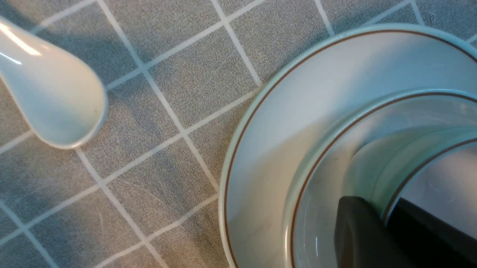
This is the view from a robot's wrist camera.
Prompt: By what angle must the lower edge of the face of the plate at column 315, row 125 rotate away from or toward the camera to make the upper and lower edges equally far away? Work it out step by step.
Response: Normal (right, down, forward): (0.14, 0.13, -0.98)
Result: Turn it toward the camera by 7°.

